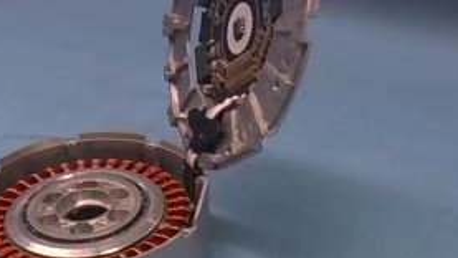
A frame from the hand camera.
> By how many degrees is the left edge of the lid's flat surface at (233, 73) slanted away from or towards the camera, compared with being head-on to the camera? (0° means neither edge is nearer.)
43° away from the camera
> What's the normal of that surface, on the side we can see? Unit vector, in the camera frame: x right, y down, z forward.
(-0.68, -0.05, -0.73)
